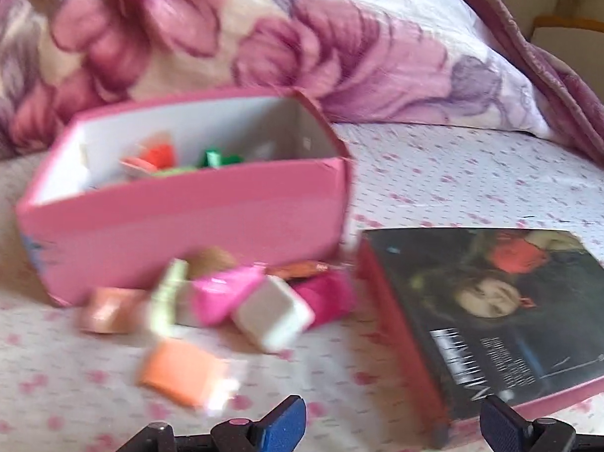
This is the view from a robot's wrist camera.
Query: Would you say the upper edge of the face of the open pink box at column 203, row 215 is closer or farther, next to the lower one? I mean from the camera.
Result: Closer
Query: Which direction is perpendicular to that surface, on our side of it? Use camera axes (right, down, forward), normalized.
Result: (0.25, 0.60, -0.76)
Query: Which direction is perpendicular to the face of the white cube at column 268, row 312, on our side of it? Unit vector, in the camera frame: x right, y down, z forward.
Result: (-0.30, -0.59, -0.75)
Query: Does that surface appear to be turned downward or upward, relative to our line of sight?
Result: Up
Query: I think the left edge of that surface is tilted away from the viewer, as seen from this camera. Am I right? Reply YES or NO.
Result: YES
